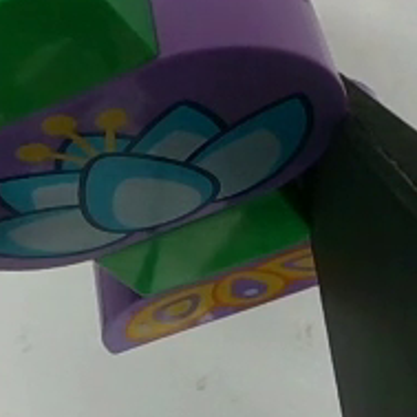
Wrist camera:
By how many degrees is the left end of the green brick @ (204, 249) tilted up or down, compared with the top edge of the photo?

Down by 20 degrees

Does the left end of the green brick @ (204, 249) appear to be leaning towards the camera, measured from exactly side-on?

No

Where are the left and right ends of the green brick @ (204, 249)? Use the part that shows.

(105, 286) and (302, 212)

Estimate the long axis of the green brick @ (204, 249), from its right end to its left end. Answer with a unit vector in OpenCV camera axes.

(-0.90, 0.34, 0.26)

